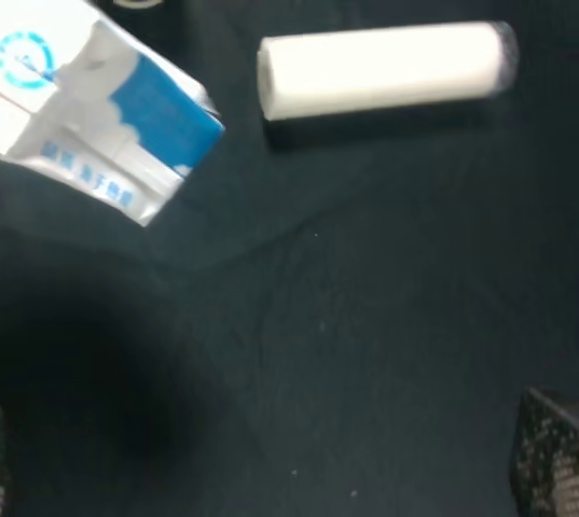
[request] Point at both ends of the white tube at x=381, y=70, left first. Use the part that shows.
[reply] x=257, y=80 and x=518, y=59
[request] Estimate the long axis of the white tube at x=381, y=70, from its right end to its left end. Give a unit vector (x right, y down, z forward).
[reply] x=-0.90, y=0.16, z=-0.40
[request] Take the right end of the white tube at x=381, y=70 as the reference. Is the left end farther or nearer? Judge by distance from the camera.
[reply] Nearer.
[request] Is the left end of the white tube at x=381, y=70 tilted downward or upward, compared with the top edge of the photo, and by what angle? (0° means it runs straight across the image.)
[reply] Downward by 5 deg.
